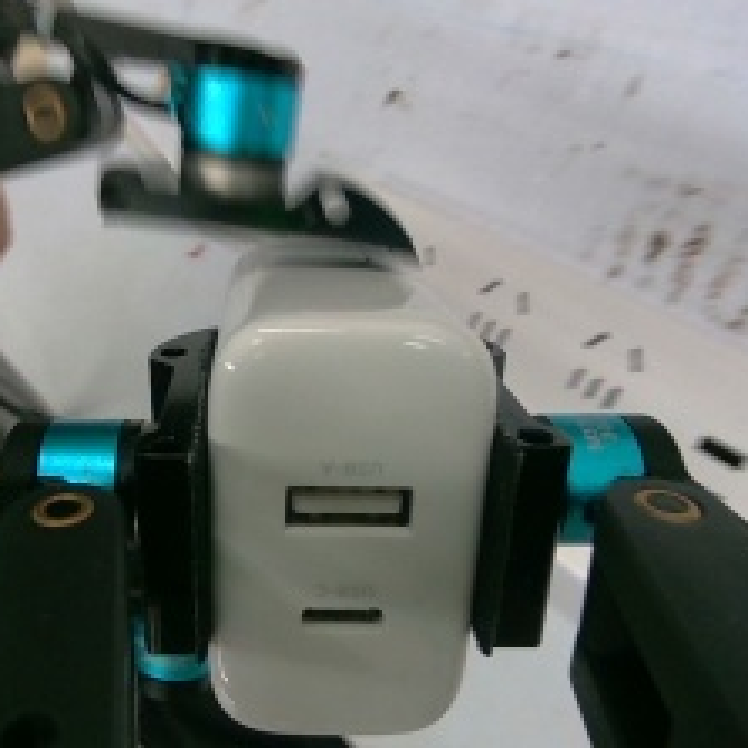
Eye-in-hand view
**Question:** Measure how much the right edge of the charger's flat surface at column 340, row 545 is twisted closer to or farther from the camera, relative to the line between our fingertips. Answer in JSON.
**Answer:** {"direction": "closer", "degrees": 2}

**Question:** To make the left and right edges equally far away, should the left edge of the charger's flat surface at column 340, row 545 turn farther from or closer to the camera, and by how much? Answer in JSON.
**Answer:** {"turn": "farther", "degrees": 6}

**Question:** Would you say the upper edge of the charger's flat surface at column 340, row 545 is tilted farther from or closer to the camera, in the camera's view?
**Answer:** closer

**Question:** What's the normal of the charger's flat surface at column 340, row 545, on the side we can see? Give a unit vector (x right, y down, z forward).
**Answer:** [0.14, 0.30, -0.94]

